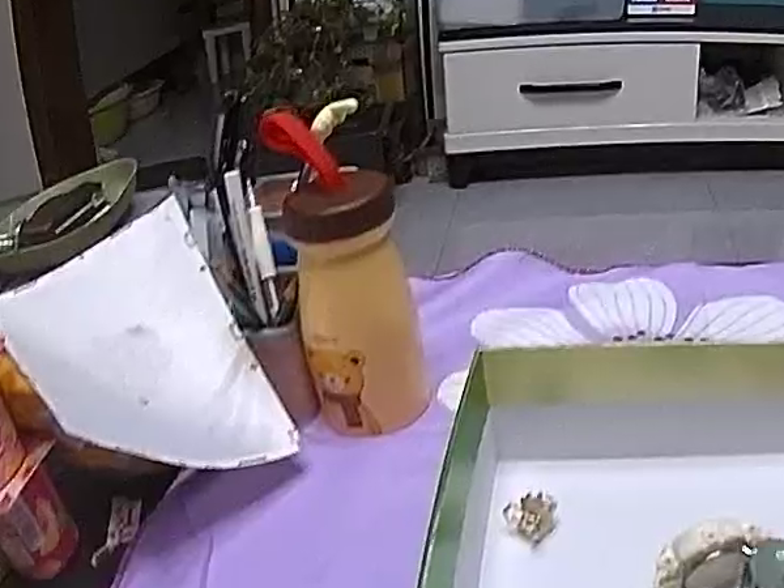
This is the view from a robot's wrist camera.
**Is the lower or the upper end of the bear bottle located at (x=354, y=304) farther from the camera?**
the lower end

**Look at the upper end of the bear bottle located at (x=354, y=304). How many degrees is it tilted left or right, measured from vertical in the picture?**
11 degrees left

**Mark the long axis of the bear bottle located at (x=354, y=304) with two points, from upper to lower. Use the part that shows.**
(x=332, y=174) and (x=384, y=433)

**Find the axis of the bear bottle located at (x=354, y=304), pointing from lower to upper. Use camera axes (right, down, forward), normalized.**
x=-0.18, y=-0.91, z=-0.38

